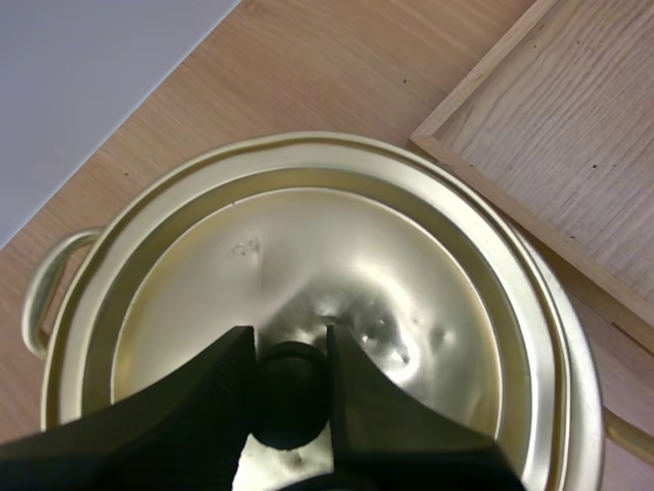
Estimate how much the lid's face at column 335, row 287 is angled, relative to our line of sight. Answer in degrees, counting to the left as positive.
5

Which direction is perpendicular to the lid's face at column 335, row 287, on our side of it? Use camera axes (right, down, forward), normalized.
(-0.10, -0.11, -0.99)

